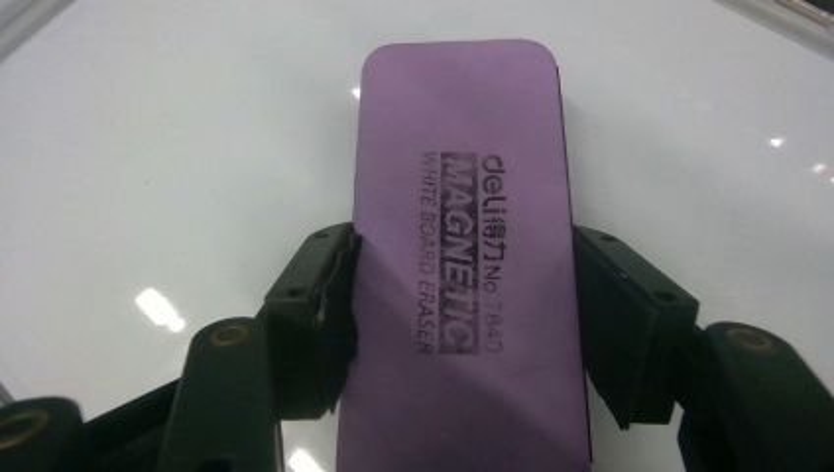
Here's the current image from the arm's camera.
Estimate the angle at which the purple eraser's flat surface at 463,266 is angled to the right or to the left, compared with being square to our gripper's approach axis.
to the left by 5°
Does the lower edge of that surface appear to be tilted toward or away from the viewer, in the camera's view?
toward the viewer
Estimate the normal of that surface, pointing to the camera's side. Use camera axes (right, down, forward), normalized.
(-0.07, -0.24, -0.97)
